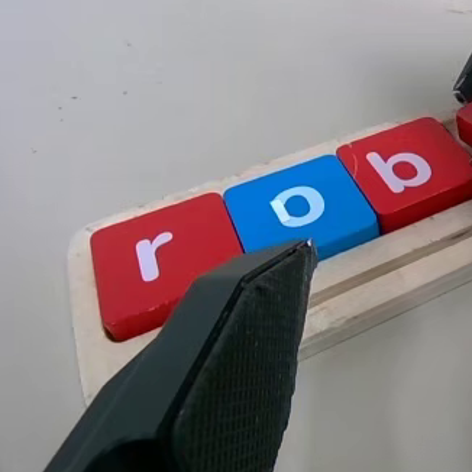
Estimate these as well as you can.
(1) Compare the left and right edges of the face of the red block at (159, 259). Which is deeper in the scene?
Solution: left
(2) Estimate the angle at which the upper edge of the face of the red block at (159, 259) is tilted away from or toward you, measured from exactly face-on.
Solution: 45 degrees away
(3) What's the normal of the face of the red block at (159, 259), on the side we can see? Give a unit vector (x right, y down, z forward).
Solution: (-0.27, -0.69, -0.67)
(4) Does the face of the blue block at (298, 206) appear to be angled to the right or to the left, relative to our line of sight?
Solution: left
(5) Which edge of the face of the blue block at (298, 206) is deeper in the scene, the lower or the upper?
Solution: upper
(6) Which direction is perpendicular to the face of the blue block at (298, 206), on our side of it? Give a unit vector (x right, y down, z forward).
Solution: (-0.27, -0.69, -0.68)
